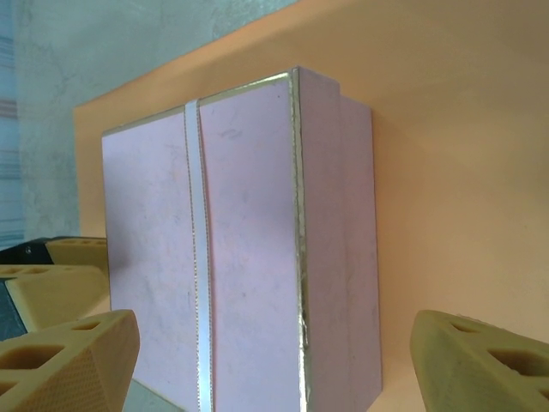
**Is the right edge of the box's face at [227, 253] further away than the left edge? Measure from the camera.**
no

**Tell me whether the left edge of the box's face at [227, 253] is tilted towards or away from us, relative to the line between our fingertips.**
away from us

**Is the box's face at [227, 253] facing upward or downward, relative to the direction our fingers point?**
upward

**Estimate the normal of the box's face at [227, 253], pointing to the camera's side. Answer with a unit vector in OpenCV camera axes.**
x=-0.63, y=0.06, z=-0.78

